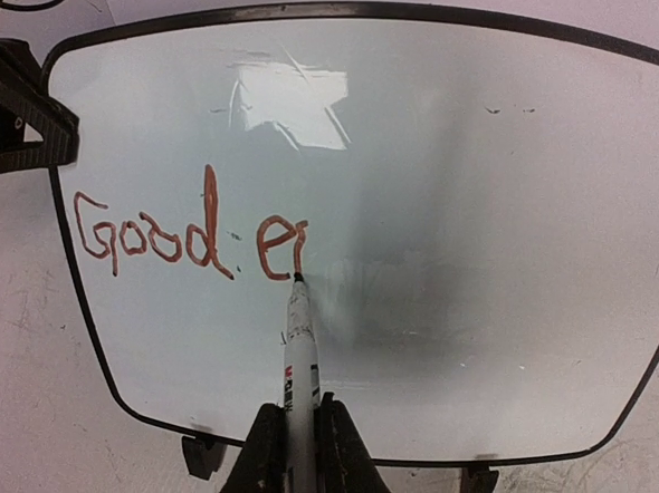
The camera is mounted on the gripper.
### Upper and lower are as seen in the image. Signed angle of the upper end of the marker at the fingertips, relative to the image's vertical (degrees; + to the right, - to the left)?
-1

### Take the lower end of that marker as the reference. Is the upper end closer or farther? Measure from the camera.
Farther

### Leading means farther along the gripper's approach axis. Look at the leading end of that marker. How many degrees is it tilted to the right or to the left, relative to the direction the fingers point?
To the left by 1 degree

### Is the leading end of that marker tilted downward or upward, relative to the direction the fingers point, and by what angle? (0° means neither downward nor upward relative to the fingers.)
Downward by 3 degrees

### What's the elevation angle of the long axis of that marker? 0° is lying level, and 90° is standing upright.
29 degrees

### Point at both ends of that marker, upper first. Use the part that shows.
<298, 273> and <302, 492>

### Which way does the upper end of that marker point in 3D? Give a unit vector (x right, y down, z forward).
[-0.08, -0.44, 0.90]

